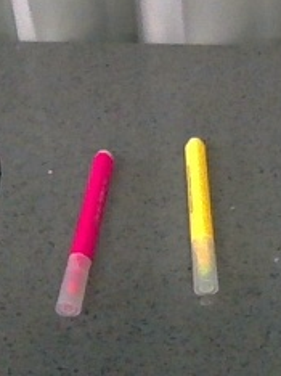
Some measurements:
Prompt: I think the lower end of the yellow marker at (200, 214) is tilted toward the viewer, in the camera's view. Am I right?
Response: Yes.

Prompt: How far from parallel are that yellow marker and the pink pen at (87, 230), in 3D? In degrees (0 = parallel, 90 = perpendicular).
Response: 6 degrees.

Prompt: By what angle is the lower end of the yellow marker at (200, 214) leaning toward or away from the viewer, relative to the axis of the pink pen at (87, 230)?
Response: 0 degrees.

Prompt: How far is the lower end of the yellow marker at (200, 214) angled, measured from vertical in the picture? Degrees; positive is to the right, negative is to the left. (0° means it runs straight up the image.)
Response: 4

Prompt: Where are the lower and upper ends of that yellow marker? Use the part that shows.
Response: (205, 295) and (195, 138)

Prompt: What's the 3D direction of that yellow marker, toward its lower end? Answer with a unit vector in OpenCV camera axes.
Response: x=-0.02, y=0.74, z=-0.67

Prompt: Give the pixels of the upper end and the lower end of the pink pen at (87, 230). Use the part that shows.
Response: (107, 150) and (66, 316)

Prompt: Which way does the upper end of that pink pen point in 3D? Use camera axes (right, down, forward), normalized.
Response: x=0.12, y=-0.74, z=0.66

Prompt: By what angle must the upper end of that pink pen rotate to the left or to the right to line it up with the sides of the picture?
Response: Turn it left by 14 degrees.

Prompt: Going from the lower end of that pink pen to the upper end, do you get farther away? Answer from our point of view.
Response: Yes.

